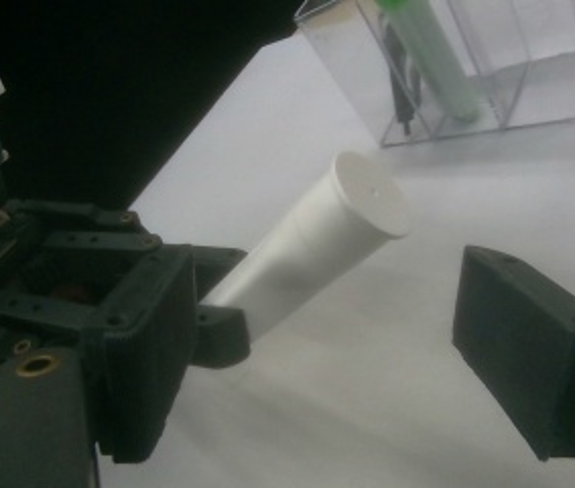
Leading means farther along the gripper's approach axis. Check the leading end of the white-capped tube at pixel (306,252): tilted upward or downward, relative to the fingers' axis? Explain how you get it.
Ends: left (223,324); right (391,178)
Axis, right to left (right, down, forward): [-0.57, 0.53, 0.62]
Fingers: [-0.01, -0.29, 0.96]
Result: downward
